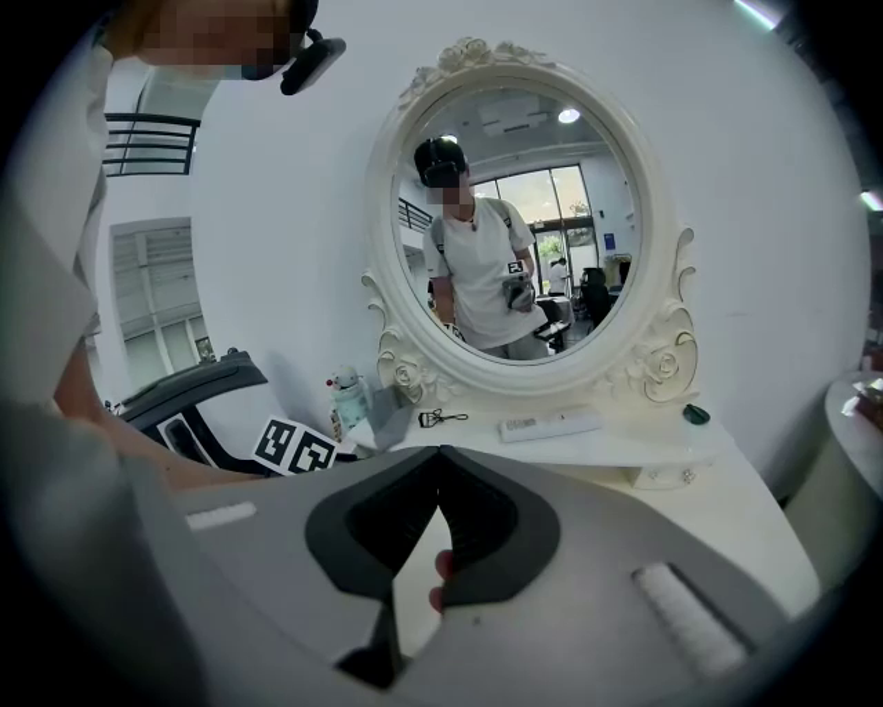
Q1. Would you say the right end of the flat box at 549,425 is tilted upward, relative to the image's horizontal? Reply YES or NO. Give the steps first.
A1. Ends: right 601,416; left 500,431
Result: YES

